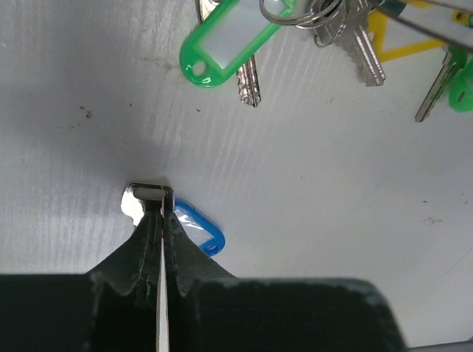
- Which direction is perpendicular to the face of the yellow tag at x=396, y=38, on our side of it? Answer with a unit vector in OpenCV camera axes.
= [0.44, 0.54, -0.71]
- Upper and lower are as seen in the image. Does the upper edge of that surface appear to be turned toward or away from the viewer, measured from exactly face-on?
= toward
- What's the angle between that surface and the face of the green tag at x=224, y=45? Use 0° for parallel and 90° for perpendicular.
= 8 degrees
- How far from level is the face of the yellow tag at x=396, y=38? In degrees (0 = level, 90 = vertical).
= 0 degrees
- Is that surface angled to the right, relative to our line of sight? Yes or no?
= yes
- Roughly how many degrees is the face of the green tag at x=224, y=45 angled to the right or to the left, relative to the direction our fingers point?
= 13 degrees right
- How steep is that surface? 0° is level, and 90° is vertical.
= 7 degrees
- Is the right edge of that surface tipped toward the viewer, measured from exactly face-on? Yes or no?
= no
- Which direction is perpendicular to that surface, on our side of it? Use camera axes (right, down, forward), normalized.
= [0.39, 0.46, -0.80]
